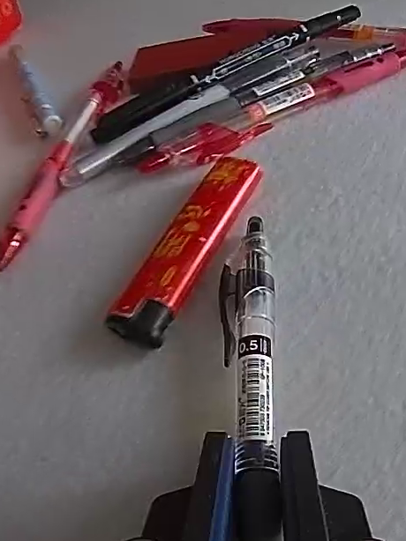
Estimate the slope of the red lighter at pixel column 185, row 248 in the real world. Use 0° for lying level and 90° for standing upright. 1°
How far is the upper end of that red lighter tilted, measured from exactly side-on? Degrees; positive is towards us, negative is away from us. -34
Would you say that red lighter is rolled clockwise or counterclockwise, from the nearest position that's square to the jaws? clockwise
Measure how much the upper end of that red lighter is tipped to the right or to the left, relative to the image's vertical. to the right by 34°
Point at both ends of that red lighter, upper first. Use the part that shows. column 248, row 158 and column 125, row 339
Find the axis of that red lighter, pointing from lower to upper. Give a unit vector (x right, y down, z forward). x=0.46, y=-0.72, z=0.52
